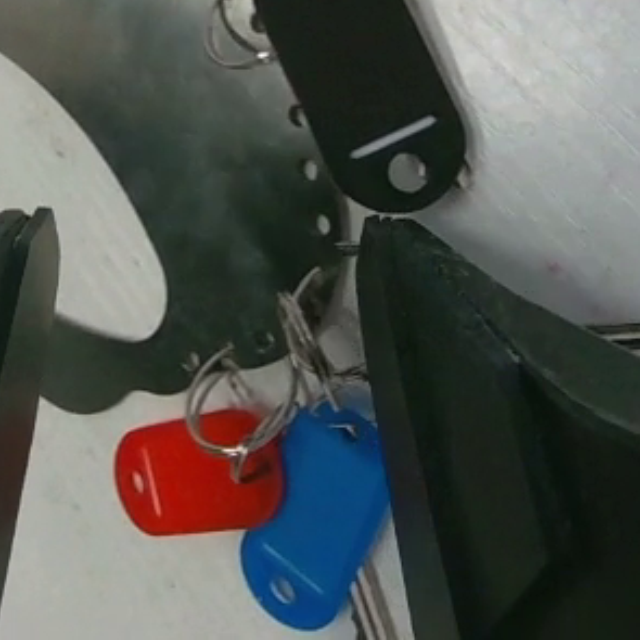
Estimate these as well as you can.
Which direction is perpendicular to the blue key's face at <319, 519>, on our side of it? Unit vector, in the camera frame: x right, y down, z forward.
x=-0.54, y=0.21, z=-0.82

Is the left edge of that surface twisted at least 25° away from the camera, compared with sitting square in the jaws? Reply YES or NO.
YES

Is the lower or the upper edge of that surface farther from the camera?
lower

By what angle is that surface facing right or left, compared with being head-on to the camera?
left by 36°

